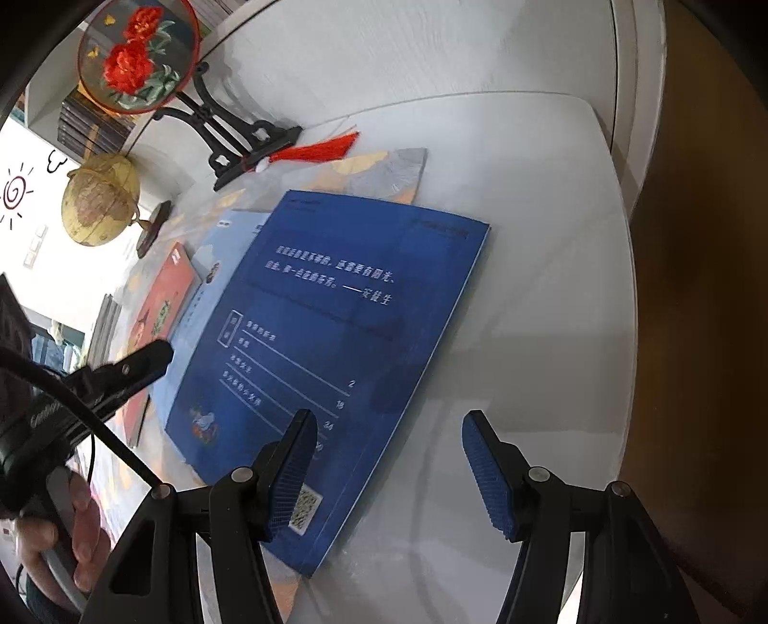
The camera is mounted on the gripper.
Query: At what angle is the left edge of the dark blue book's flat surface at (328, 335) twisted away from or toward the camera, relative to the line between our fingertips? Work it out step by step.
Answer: Normal (right, down, forward): x=-0.35, y=-0.37, z=-0.86
Line between the fingertips: x=1.00, y=0.00, z=-0.01
Result: 20 degrees away from the camera.
